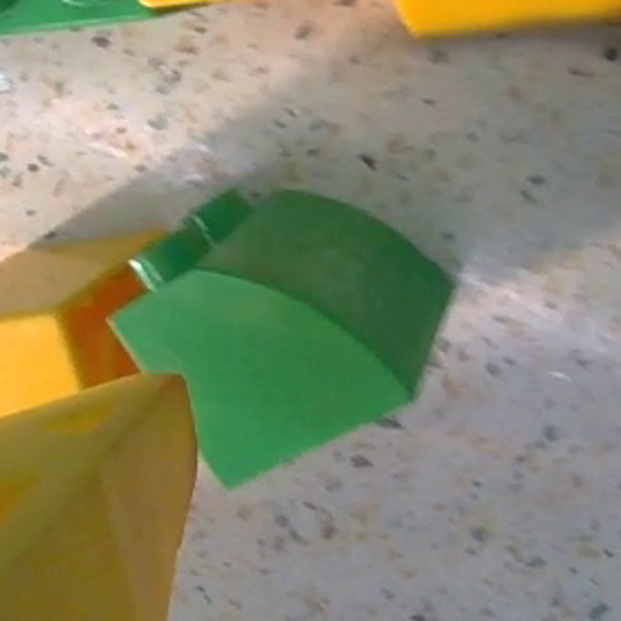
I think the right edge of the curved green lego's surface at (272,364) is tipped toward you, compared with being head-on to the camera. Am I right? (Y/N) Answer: Y
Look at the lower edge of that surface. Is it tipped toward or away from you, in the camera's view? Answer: away from me
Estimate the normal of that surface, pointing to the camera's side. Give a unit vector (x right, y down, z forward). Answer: [-0.31, 0.43, -0.85]
